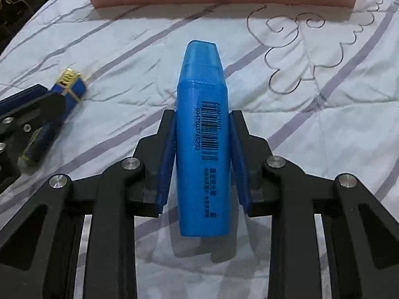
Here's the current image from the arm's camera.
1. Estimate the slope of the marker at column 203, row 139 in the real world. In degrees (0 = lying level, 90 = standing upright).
14°.
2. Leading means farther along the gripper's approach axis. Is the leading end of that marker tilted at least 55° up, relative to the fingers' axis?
No.
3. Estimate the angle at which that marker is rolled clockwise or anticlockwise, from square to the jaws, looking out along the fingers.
1° anticlockwise.
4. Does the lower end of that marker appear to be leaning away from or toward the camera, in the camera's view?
Toward the camera.
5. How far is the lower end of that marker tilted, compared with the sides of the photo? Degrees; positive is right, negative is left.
1
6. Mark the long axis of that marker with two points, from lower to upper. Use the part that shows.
column 204, row 237 and column 201, row 40
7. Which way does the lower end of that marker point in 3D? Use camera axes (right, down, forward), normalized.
x=0.01, y=0.99, z=-0.13
